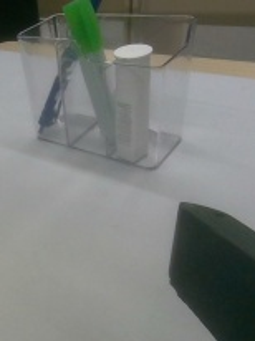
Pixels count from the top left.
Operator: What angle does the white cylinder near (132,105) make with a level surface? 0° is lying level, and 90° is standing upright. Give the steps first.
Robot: Ends: upper (132,44); lower (132,161)
Axis, lower to upper (right, down, forward): x=-0.02, y=-0.80, z=-0.60
Up: x=0.01, y=-0.80, z=-0.60
Result: 89°
